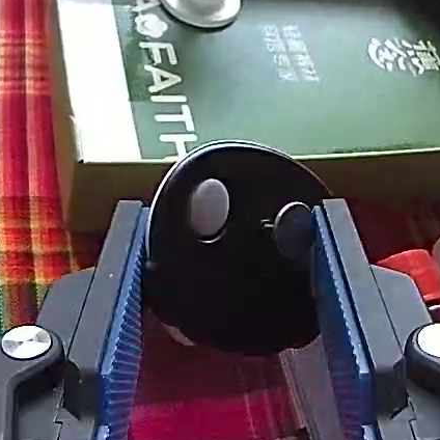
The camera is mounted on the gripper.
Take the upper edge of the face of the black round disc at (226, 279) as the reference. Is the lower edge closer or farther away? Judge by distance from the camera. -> farther away
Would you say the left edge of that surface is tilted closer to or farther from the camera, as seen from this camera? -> closer to the camera
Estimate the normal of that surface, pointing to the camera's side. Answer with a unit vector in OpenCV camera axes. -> (0.23, 0.17, -0.96)
